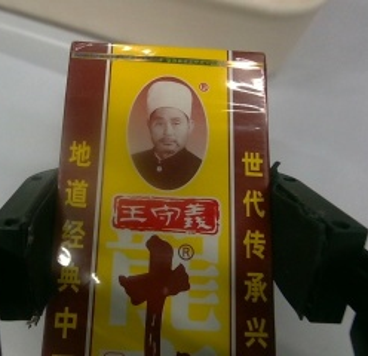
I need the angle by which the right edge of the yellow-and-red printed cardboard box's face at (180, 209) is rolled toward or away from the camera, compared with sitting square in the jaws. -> 1 deg toward the camera
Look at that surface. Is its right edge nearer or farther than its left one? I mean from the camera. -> Farther
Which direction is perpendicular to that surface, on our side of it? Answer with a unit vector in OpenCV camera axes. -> [0.16, -0.20, -0.97]
